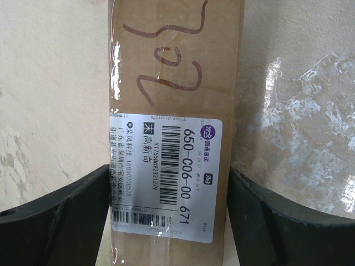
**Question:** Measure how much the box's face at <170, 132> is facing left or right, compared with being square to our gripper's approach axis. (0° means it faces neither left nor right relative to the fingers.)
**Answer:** 8° left

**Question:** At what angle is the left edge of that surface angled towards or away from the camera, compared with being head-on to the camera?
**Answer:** 8° away

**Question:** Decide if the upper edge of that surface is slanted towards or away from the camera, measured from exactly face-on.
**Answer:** towards

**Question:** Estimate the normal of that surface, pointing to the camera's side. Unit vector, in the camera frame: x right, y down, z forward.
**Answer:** (-0.11, 0.15, -0.98)

